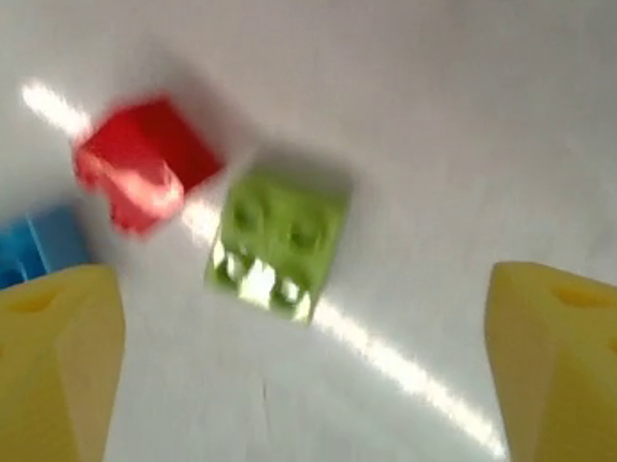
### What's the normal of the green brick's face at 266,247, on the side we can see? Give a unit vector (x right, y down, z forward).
[-0.17, 0.21, -0.96]

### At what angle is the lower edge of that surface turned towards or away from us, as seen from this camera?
Away by 13 degrees

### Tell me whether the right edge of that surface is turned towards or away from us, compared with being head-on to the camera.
Towards

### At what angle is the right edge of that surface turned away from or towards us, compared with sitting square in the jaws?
Towards by 10 degrees

